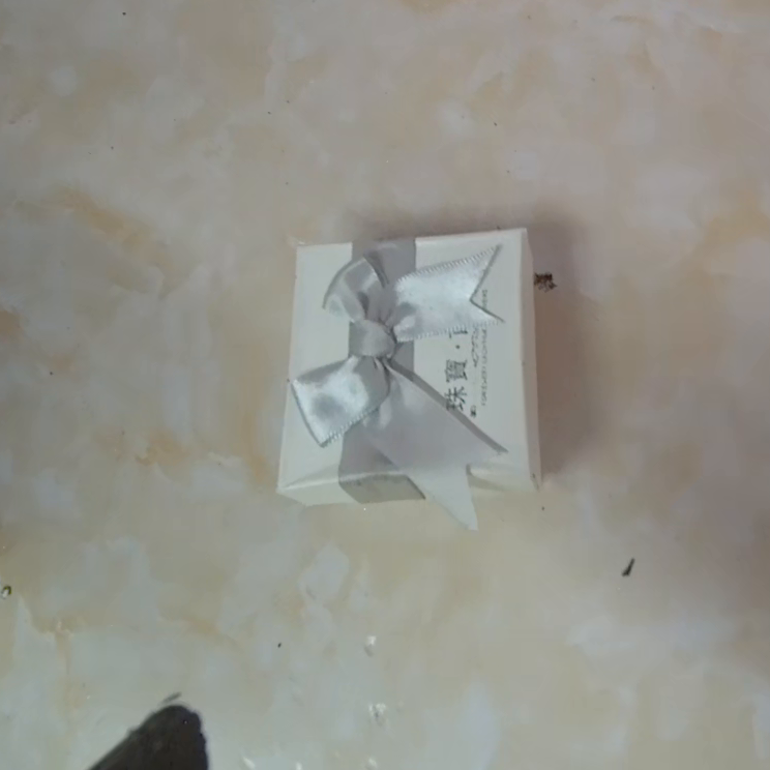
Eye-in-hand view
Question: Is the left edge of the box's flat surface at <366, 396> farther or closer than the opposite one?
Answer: Farther.

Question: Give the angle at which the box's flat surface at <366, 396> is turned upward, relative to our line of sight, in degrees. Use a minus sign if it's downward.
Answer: 17

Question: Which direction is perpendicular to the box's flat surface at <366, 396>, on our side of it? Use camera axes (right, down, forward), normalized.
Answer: (-0.28, -0.29, -0.92)

